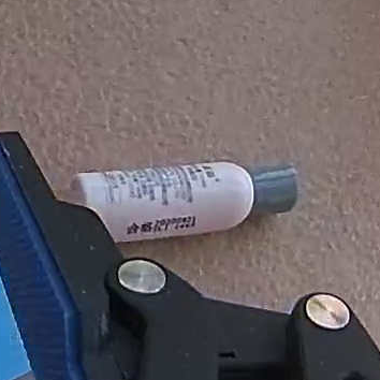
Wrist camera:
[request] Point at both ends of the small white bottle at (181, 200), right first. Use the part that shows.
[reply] (300, 189) and (62, 206)
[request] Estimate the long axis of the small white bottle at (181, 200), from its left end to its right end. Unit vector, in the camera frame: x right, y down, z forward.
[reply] (0.88, -0.03, 0.48)
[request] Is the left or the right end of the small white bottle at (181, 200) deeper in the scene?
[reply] The right end.
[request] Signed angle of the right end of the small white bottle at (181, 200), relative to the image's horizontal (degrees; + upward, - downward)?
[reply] 4
